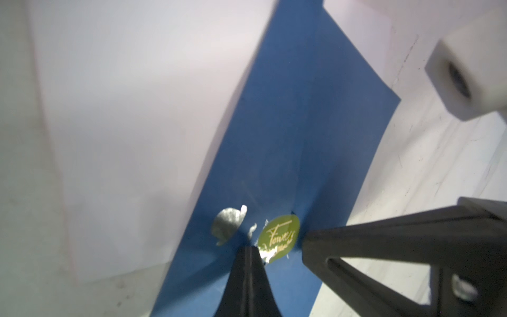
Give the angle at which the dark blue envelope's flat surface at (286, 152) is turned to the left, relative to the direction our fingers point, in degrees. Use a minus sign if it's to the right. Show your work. Normal (right, down, forward): [0.43, 0.20, -0.88]
Fingers: [-0.02, -0.46, 0.89]
Result: -25
